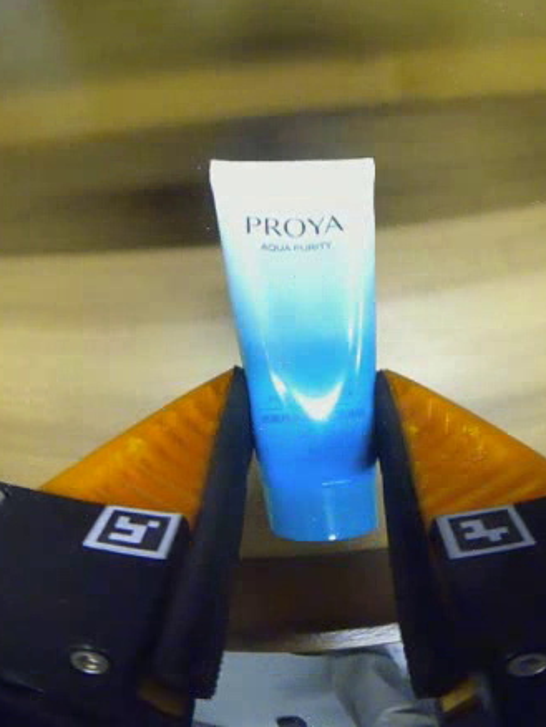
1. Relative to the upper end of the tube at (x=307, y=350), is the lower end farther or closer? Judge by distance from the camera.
farther
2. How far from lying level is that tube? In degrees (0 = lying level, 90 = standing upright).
31 degrees
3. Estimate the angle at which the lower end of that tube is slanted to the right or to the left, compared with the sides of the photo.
4 degrees right
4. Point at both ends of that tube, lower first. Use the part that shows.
(x=322, y=542) and (x=293, y=154)
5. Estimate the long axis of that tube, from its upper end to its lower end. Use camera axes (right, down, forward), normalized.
(0.07, 0.91, 0.41)
